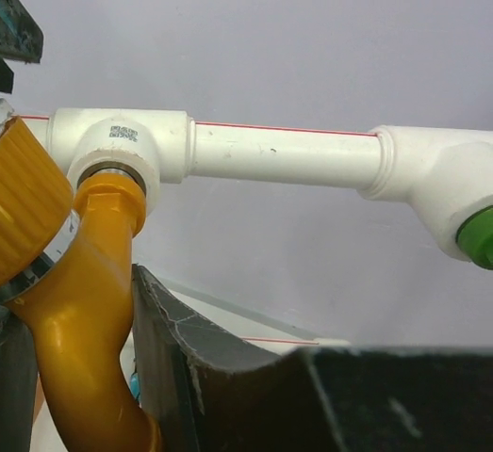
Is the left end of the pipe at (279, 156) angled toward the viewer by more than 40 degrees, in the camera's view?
no

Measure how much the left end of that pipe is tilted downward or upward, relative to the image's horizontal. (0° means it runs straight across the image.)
4 degrees upward

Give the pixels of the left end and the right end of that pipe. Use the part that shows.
(192, 150) and (380, 163)

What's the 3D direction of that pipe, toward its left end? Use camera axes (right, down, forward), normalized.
[-0.96, -0.08, -0.26]

